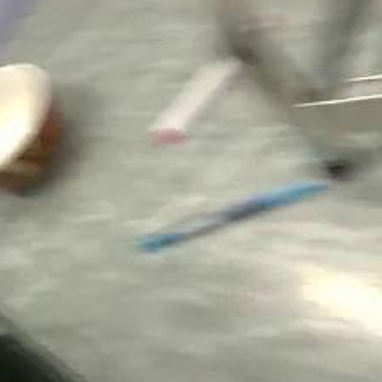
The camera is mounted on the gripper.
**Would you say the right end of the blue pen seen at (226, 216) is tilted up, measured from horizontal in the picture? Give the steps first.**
Ends: right (326, 180); left (137, 248)
Result: yep

